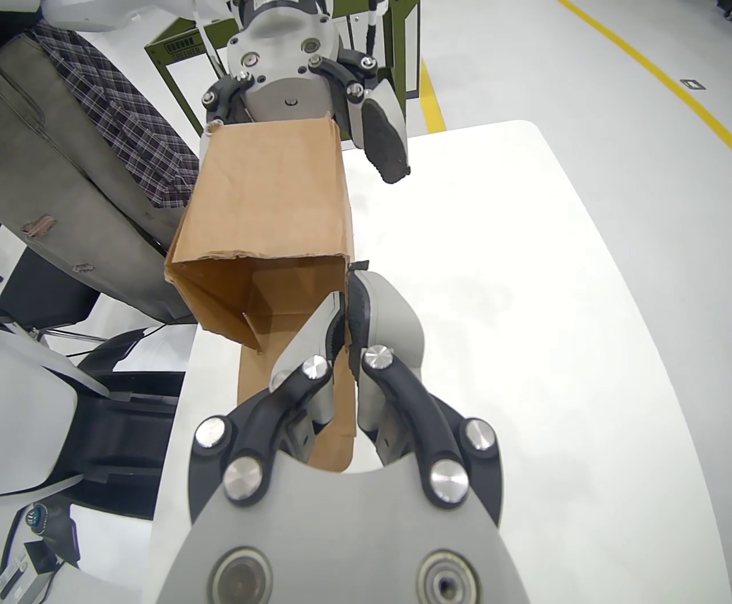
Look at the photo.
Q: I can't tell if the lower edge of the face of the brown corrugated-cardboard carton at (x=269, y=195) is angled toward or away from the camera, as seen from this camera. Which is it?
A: Toward the camera
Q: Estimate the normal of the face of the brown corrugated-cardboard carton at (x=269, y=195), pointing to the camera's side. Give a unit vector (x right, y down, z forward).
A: (0.00, -0.30, -0.95)
